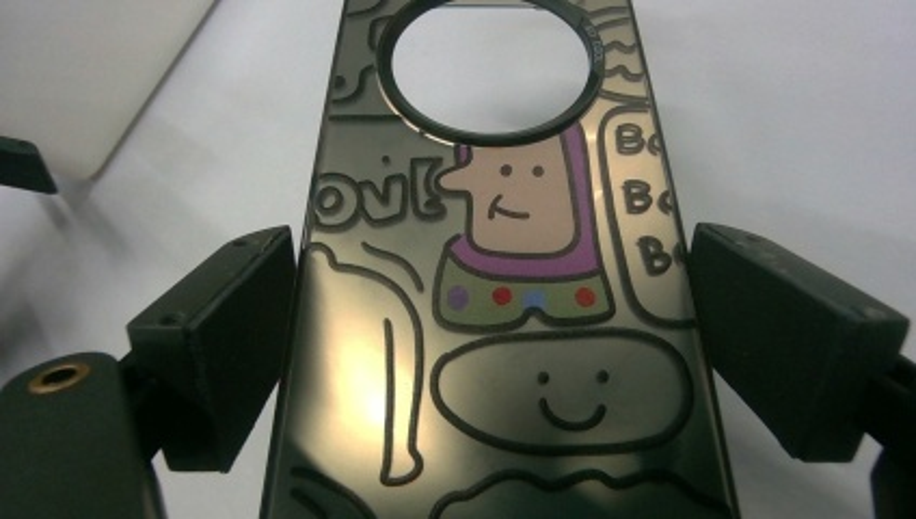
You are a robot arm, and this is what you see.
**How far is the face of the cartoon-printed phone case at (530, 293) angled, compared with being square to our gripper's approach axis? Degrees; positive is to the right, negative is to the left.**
-2

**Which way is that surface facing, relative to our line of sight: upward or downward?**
Up.

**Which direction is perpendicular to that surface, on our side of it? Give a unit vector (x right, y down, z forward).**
(-0.02, -0.38, -0.92)

